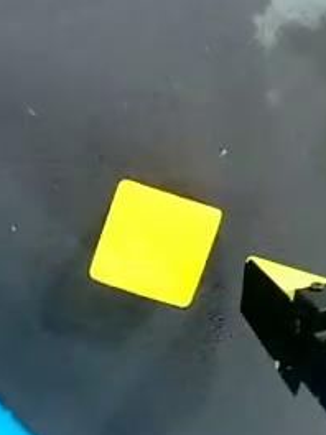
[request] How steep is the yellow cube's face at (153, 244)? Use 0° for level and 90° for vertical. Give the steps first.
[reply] Normal (right, down, forward): x=0.10, y=0.04, z=-0.99
Up: x=0.06, y=0.09, z=-0.99
Result: 4°
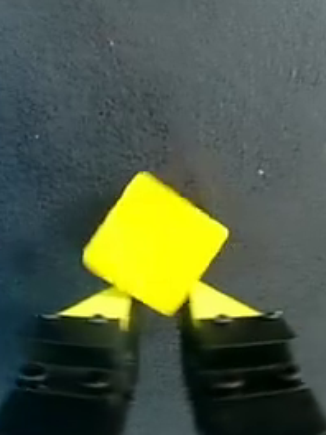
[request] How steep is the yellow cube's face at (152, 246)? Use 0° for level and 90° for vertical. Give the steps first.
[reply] Normal (right, down, forward): x=0.04, y=0.15, z=-0.99
Up: x=0.00, y=0.09, z=-1.00
Result: 4°
